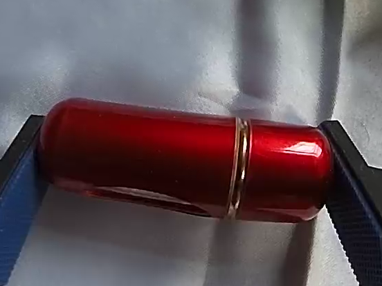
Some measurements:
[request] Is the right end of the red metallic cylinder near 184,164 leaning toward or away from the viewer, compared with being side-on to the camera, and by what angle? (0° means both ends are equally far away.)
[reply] 1° toward
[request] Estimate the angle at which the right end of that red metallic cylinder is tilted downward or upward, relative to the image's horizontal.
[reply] 10° down
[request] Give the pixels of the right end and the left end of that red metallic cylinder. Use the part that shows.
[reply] 330,182 and 40,133
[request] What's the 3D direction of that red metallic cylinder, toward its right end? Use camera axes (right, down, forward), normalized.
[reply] [0.99, 0.17, -0.01]
